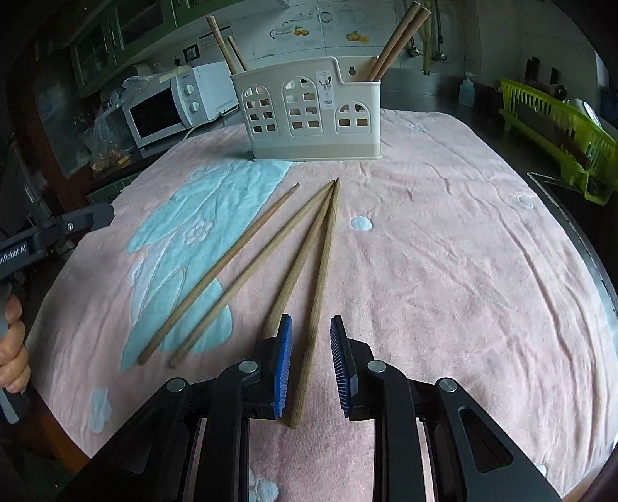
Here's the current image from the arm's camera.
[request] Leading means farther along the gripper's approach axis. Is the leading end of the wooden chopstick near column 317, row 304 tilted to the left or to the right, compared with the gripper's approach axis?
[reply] Right.
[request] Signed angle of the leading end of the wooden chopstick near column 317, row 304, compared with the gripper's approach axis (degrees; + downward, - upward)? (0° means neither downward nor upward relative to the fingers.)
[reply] -36
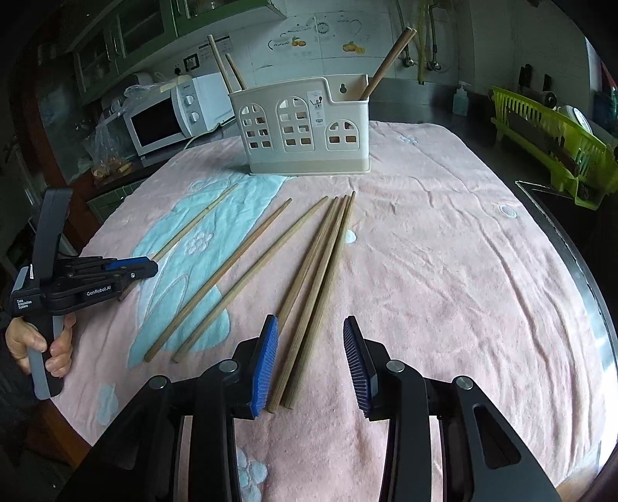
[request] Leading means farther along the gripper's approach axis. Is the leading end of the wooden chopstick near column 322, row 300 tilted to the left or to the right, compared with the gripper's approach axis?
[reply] Right.
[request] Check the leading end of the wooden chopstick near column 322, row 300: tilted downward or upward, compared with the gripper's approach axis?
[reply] Up.
